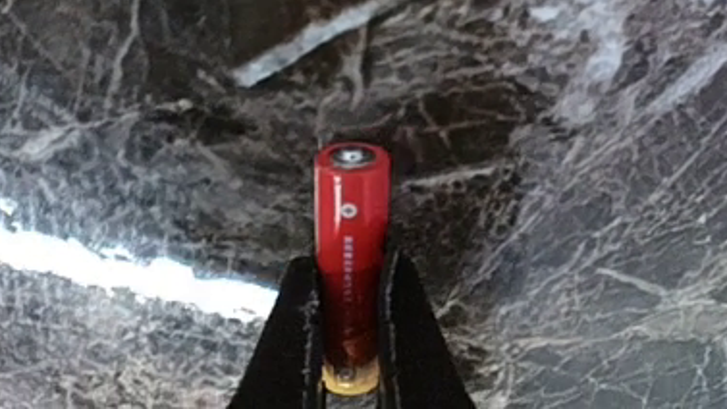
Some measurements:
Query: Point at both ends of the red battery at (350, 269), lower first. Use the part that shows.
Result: (352, 394) and (349, 143)
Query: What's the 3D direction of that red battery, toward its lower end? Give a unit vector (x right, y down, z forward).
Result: x=0.00, y=0.89, z=0.45
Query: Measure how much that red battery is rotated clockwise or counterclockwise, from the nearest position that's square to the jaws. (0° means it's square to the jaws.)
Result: 0 degrees
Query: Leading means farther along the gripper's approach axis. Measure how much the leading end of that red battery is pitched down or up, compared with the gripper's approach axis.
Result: up by 69 degrees
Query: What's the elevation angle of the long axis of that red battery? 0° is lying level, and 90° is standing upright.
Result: 5 degrees
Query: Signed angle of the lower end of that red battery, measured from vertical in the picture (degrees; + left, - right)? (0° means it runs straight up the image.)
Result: -1
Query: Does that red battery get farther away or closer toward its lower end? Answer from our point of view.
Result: farther away
